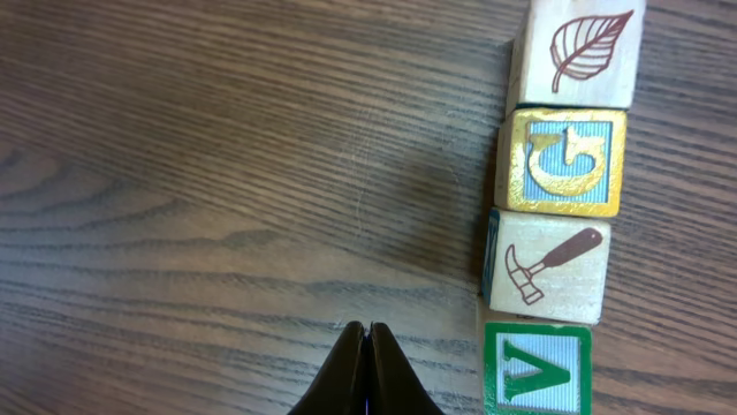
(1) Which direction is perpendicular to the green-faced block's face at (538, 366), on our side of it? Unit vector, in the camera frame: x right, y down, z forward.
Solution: (-0.20, 0.03, -0.98)
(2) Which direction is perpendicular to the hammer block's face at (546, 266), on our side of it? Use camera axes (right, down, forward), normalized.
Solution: (-0.20, 0.04, -0.98)
